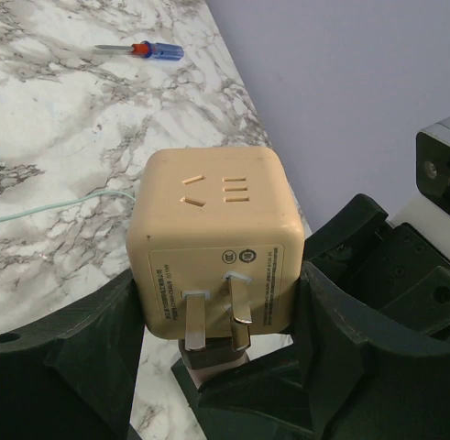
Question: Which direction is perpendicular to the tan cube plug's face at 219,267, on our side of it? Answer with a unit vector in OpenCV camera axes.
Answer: [0.04, 0.57, -0.82]

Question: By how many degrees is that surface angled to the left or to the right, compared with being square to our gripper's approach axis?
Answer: 4 degrees to the right.

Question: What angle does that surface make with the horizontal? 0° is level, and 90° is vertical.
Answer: 72 degrees.

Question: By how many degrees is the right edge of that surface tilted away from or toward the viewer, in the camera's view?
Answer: 2 degrees away from the viewer.

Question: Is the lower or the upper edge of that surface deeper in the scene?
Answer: The lower edge.

